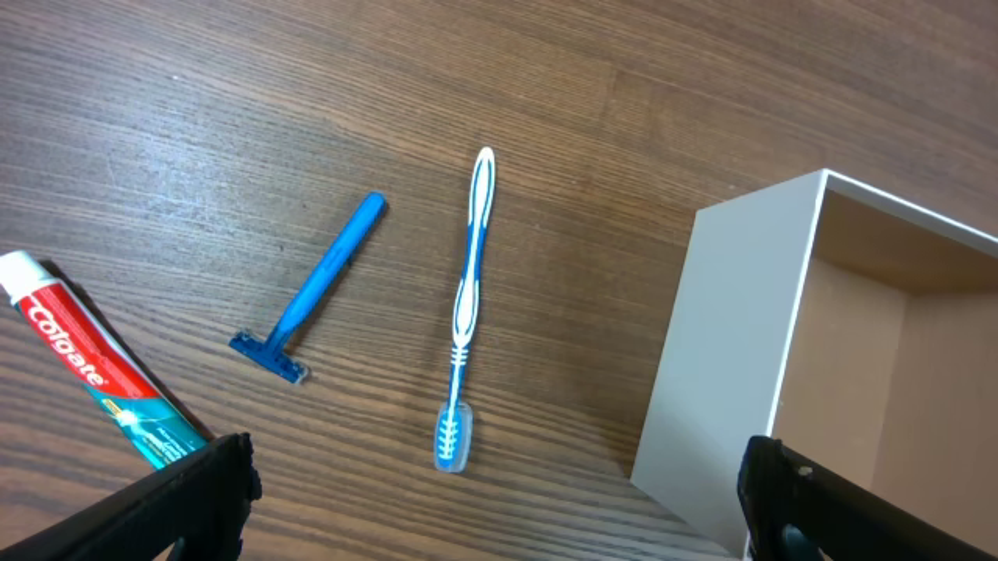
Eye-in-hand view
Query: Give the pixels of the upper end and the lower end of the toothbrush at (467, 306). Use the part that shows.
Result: (488, 147) and (444, 471)
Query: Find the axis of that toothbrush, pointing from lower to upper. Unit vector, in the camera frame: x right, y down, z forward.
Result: [0.12, -0.97, 0.19]
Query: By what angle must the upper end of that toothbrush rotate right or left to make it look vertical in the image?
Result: turn it 8° left
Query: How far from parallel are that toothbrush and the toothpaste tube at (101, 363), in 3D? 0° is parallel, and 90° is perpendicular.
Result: 46°
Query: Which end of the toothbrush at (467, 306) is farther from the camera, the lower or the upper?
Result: the upper end
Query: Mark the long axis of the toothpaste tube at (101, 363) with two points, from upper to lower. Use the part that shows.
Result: (5, 254) and (185, 460)
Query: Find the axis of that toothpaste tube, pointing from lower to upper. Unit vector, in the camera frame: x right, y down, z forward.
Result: [-0.56, -0.81, -0.16]
